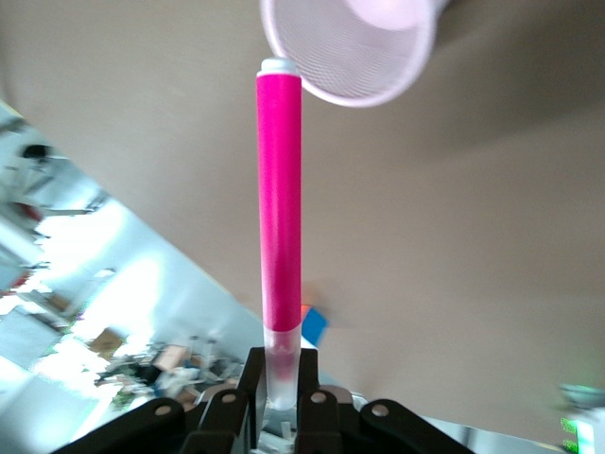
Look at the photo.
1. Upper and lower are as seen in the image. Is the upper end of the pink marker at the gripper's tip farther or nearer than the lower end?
Nearer
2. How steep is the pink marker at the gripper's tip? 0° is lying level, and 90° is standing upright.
26 deg
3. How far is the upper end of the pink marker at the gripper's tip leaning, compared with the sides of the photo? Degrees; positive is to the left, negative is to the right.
1
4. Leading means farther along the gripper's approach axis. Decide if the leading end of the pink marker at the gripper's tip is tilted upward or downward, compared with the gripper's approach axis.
Downward
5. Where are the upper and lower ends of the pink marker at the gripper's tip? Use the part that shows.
[280, 58] and [283, 410]
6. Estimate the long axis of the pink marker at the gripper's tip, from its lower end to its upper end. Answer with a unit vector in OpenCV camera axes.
[0.02, -0.91, -0.41]
